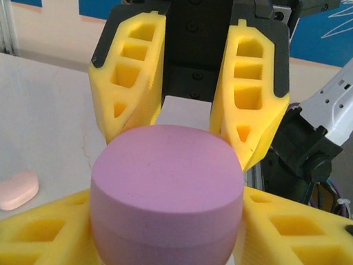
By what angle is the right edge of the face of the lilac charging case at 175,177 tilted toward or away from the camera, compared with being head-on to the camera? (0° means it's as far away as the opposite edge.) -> away by 8°
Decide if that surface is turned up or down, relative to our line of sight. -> up
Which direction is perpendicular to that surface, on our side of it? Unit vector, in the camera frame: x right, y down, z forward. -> [0.08, -0.87, -0.48]
